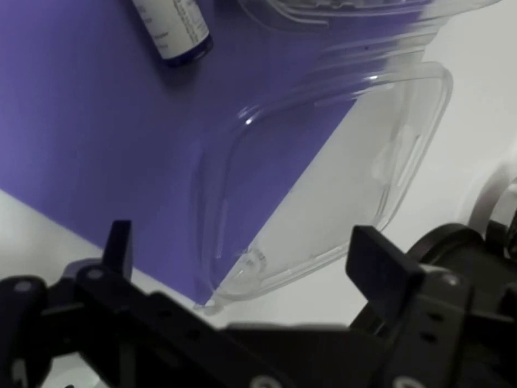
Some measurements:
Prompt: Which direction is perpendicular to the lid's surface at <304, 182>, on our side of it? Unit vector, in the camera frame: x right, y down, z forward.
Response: x=0.62, y=0.32, z=-0.71

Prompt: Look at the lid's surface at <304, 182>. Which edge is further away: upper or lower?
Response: the lower edge

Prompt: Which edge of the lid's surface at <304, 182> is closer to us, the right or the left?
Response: the left edge

